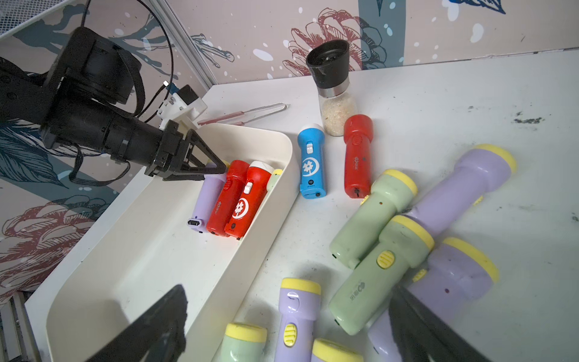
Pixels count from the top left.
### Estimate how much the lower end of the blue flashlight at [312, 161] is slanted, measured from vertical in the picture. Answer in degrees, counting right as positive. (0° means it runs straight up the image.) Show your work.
Ends: lower [313, 198]; upper [311, 123]
Result: 2

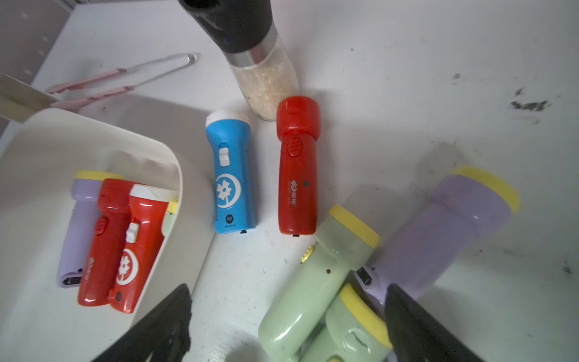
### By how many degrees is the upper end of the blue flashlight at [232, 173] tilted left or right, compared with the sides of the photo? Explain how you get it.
Ends: upper [226, 110]; lower [237, 234]
Result: Left by 5°.

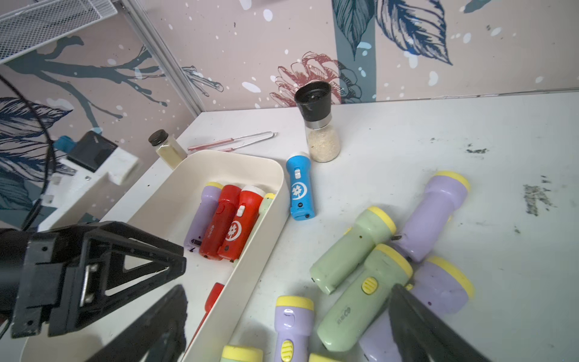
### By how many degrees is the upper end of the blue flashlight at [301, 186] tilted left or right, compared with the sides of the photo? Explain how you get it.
Ends: upper [299, 152]; lower [303, 219]
Result: Left by 4°.

